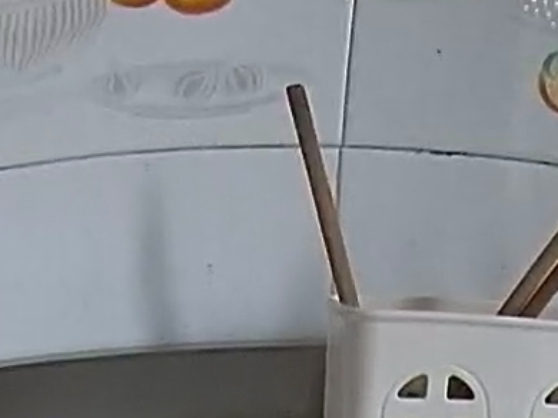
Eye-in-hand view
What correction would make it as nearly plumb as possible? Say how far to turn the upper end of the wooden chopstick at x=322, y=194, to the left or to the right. Turn it to the right by 16 deg.
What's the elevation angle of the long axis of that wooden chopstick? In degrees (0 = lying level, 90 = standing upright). 72 deg.
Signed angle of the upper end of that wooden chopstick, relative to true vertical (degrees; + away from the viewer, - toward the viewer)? 8
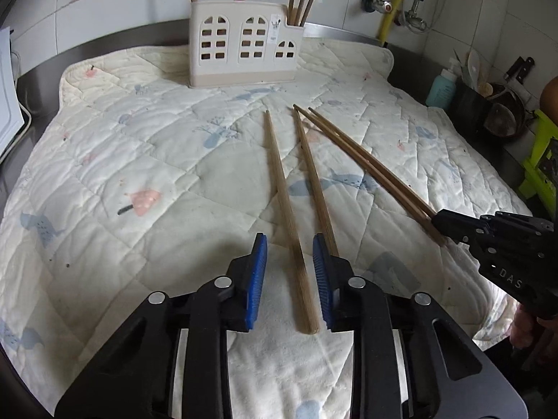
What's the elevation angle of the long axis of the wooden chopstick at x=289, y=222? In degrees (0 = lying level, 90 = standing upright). 1 deg.
